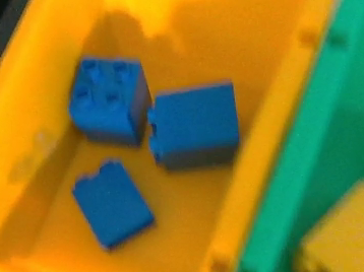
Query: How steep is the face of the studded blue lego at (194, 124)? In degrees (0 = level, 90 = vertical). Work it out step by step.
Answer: Normal (right, down, forward): [-0.08, -0.40, -0.91]
Up: [-0.11, -0.40, -0.91]
Result: 1°
